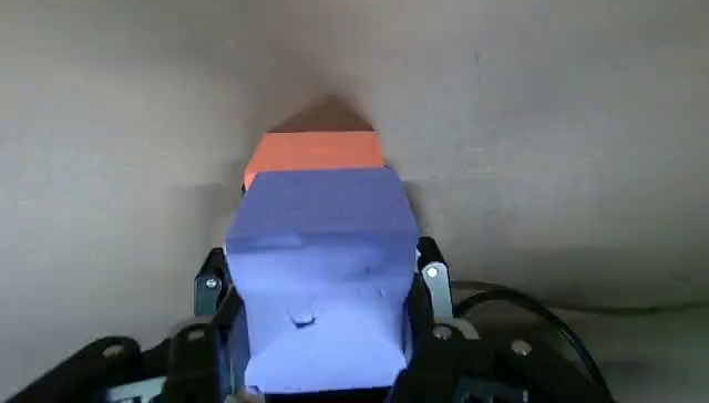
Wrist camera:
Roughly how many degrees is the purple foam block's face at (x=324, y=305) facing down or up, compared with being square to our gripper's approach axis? 9 deg down
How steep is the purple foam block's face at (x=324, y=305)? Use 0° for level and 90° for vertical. 4 deg
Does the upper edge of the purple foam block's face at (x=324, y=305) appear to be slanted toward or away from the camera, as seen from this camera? toward
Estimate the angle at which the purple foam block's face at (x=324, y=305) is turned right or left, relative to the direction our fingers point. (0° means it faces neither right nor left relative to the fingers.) 4 deg right
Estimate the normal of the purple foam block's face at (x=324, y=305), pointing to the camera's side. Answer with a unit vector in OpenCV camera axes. x=0.06, y=0.40, z=-0.91
